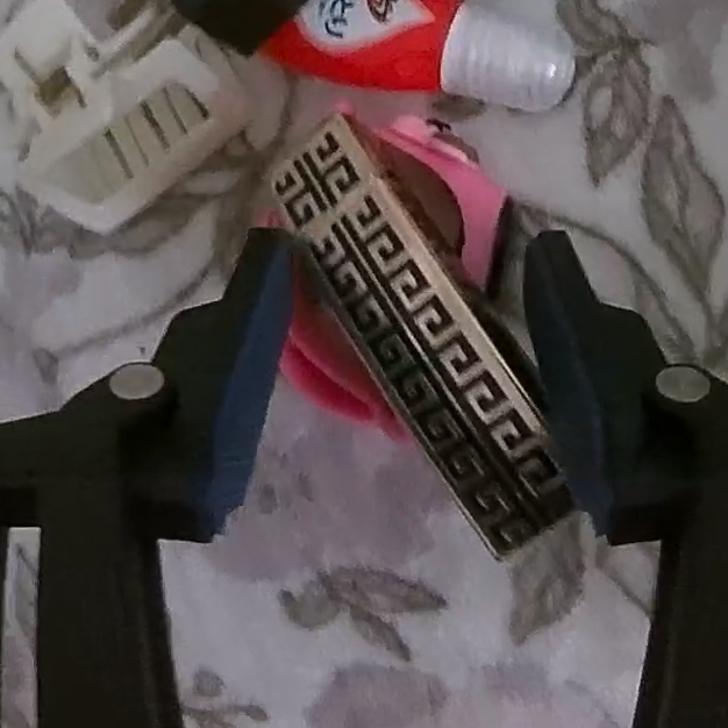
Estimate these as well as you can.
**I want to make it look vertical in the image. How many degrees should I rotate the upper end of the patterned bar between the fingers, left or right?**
turn it right by 31°

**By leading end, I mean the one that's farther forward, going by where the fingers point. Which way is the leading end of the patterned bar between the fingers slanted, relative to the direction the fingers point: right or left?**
left

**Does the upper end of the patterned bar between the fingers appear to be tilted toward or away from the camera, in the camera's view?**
away

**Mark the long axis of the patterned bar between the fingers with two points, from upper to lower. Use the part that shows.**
(301,132) and (541,534)

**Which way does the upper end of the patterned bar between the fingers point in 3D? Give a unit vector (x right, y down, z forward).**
(-0.47, -0.87, 0.16)

